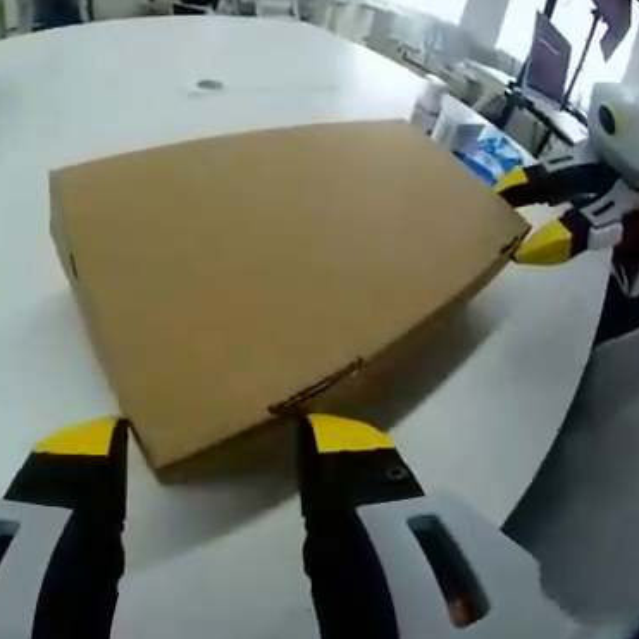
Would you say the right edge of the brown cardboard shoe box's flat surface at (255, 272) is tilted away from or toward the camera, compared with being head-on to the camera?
away
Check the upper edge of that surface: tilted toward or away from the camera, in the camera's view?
away
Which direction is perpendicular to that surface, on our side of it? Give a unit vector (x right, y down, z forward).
(0.33, -0.52, -0.79)
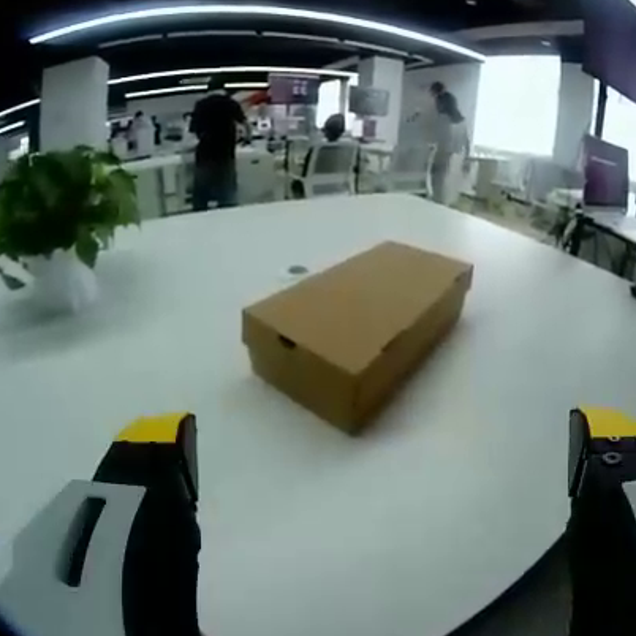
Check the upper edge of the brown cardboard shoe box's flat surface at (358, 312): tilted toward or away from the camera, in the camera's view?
away
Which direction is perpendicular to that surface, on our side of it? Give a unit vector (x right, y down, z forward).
(-0.02, -0.84, -0.55)
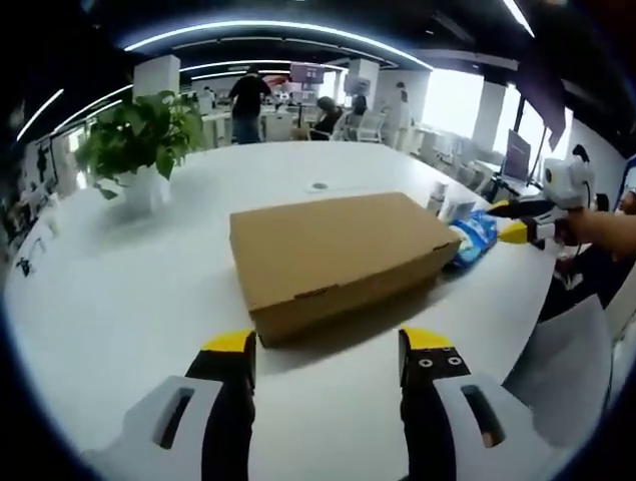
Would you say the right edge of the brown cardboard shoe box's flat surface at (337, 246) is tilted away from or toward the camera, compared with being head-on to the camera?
away
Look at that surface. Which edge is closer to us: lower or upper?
lower
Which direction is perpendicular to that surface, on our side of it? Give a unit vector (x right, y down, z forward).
(0.07, -0.78, -0.62)
